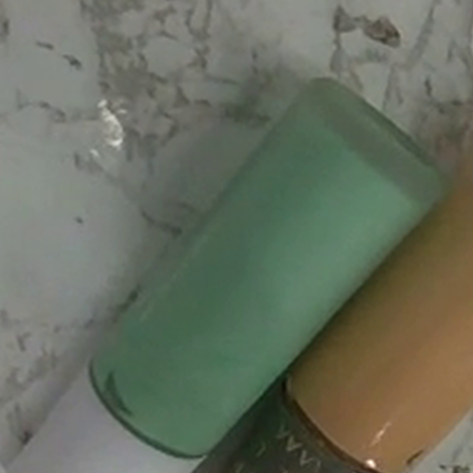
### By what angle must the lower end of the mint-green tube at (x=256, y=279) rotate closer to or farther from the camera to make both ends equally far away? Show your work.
Ends: lower (x=132, y=431); upper (x=388, y=120)
Axis, upper to lower (right, down, forward): [-0.61, 0.76, 0.21]
Result: turn it closer to the camera by 14°

